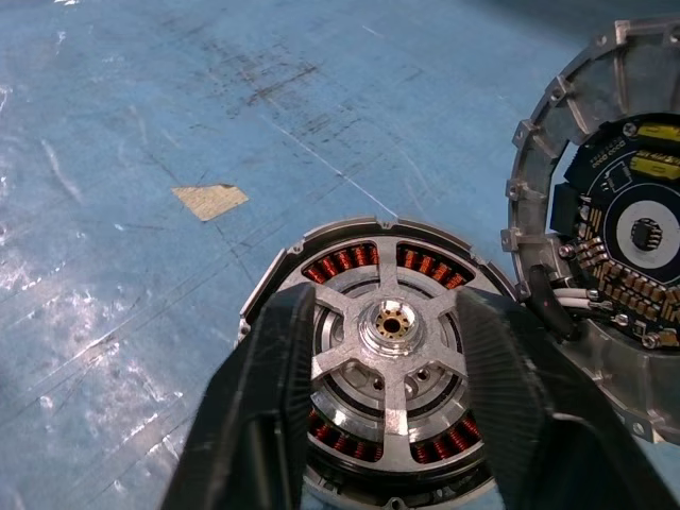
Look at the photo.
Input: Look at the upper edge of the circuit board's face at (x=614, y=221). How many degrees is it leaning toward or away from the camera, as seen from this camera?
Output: toward the camera by 6°
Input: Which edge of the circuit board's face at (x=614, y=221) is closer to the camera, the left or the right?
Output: the right edge
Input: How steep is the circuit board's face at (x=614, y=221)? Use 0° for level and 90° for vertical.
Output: 76°
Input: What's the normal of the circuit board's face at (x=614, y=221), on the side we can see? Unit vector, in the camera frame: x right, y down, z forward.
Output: (-0.89, 0.14, -0.43)
